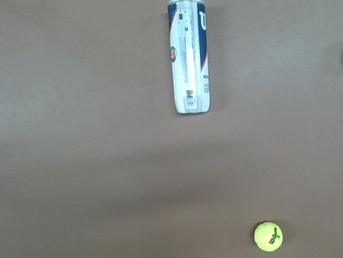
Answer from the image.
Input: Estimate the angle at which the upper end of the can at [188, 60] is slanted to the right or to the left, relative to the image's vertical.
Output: 4 deg to the left
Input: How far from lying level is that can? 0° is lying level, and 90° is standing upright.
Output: 1 deg
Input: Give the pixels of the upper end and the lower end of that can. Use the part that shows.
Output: [183, 0] and [192, 112]
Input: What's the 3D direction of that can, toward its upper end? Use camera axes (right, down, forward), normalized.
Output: x=-0.09, y=-0.99, z=-0.11
